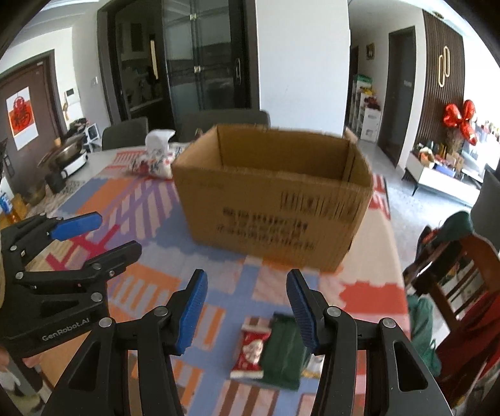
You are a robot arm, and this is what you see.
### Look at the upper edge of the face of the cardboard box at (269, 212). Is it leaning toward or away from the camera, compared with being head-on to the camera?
toward

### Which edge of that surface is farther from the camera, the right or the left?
left

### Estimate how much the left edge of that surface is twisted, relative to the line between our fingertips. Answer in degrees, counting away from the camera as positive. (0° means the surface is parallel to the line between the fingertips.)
18

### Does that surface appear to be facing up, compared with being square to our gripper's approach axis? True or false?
false

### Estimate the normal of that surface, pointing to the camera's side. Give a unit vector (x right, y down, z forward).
[-0.29, 0.65, -0.70]

